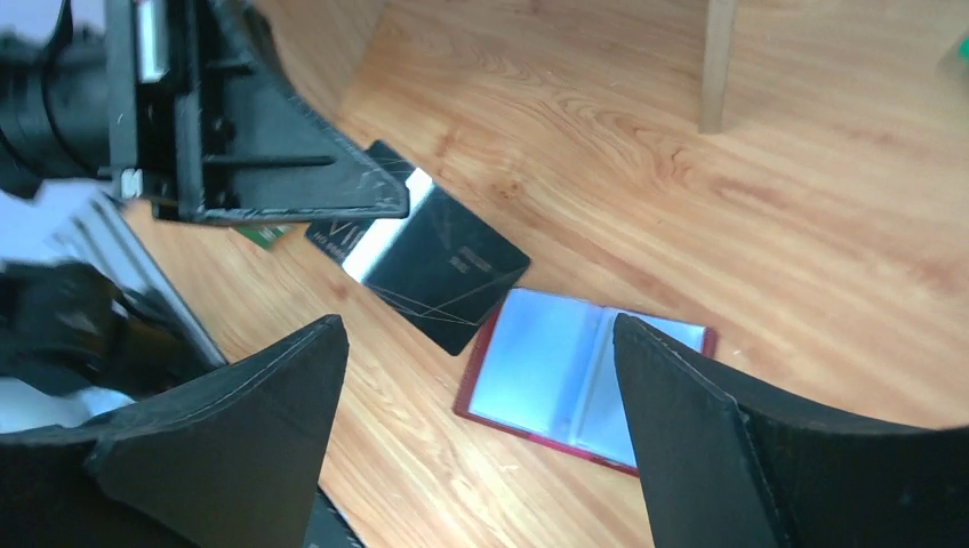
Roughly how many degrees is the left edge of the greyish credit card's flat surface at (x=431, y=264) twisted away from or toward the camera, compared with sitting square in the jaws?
1 degree away.
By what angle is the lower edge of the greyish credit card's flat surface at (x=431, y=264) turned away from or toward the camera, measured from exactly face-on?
3 degrees toward.
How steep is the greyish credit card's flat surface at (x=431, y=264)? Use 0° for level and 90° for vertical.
29 degrees.
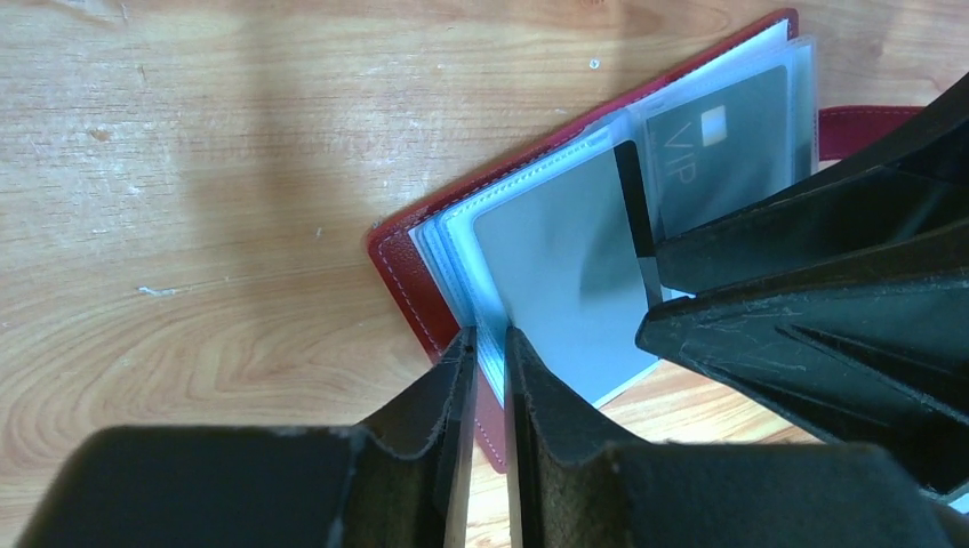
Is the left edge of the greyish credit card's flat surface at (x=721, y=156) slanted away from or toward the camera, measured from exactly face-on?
Toward.
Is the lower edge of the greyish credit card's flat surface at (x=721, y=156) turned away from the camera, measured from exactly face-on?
Yes.
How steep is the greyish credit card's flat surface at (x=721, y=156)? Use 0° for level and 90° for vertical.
5 degrees.
